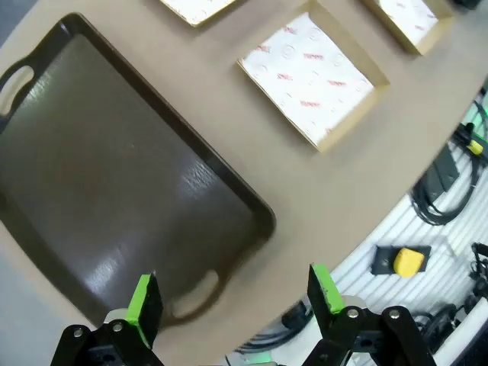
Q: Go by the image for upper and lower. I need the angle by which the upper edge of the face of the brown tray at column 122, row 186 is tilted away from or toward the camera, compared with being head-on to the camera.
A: 8 degrees toward the camera
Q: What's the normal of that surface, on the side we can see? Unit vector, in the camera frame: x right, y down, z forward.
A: x=0.07, y=0.13, z=-0.99
